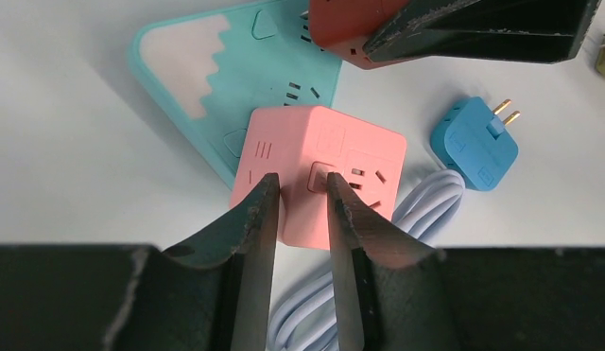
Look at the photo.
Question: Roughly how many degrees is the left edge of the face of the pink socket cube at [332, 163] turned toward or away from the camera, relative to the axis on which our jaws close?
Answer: 31° toward

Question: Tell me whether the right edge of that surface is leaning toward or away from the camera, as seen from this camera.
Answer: Away

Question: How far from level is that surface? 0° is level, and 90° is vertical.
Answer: 13°

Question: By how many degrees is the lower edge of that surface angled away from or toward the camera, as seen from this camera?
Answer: 4° away

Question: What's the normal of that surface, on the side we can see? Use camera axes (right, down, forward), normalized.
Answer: x=0.51, y=0.09, z=-0.86

